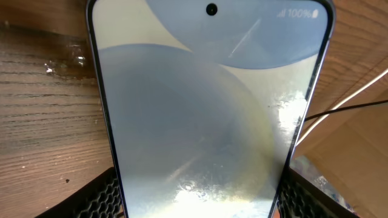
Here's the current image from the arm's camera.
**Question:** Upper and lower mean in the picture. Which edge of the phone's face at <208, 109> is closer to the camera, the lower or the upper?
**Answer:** The upper edge.

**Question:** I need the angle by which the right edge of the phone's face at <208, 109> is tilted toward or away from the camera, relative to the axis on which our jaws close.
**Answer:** 2° away from the camera.

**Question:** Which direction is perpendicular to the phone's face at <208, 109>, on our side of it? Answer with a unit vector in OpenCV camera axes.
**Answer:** (0.03, 0.42, -0.91)

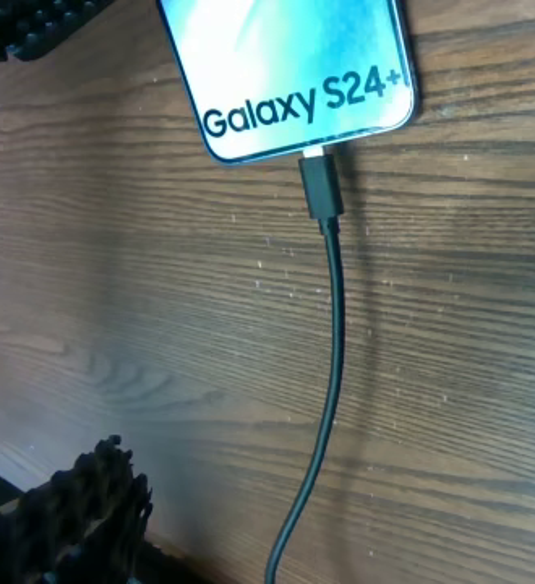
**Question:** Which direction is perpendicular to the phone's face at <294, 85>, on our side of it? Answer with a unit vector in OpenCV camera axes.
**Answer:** (-0.59, 0.40, -0.70)

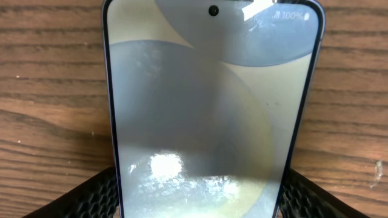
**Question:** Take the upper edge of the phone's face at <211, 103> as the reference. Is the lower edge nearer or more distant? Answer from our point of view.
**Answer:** More distant.

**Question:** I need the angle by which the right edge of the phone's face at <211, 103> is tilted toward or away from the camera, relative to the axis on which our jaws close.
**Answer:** 1° toward the camera.

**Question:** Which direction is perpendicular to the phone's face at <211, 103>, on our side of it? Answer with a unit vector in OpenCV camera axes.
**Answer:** (-0.03, 0.32, -0.95)

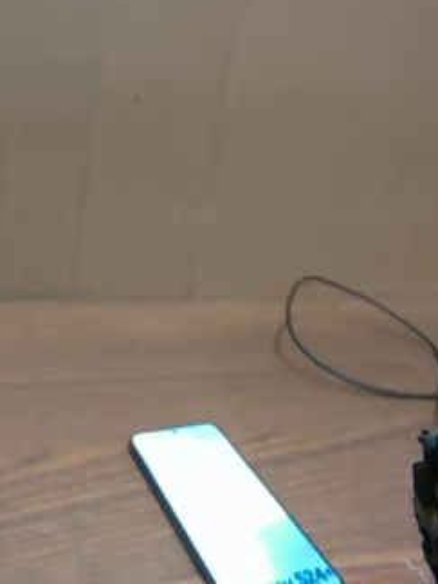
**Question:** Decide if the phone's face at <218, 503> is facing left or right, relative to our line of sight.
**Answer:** Right.

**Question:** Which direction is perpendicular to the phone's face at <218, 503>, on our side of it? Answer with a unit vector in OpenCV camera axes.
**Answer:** (0.16, -0.90, -0.40)

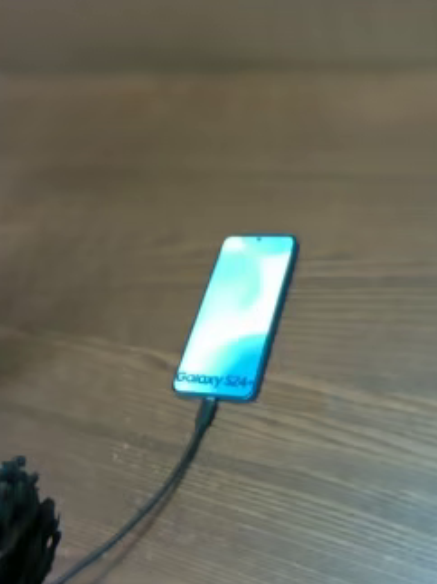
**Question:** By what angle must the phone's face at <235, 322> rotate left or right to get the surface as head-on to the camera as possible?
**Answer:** Turn it 28° right.

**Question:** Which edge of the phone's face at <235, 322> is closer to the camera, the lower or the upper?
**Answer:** The lower edge.

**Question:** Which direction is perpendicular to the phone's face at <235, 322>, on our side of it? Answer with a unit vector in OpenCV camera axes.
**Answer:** (-0.42, -0.53, -0.74)

